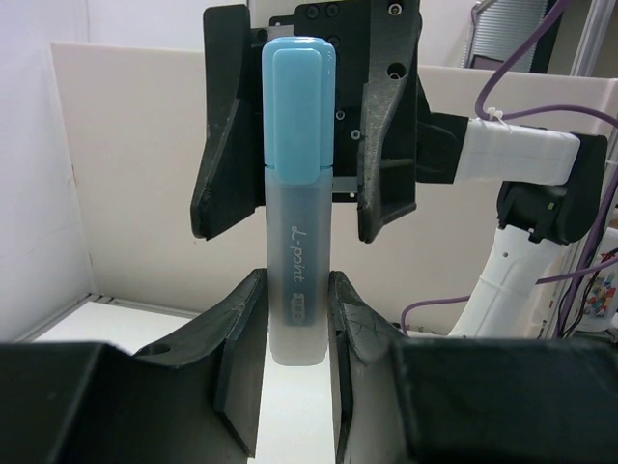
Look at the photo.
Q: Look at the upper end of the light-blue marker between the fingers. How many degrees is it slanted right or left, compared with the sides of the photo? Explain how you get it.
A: Ends: upper (x=302, y=37); lower (x=295, y=364)
Result: 1 degree right
